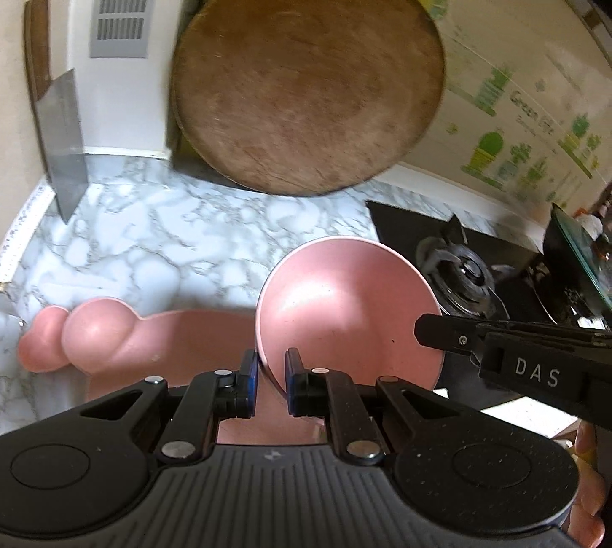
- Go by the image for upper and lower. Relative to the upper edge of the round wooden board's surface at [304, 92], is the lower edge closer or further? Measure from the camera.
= further
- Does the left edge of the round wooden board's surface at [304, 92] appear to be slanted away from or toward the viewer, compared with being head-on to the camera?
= toward the viewer
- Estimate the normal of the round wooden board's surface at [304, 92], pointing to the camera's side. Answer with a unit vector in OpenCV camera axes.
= (0.21, 0.83, -0.52)
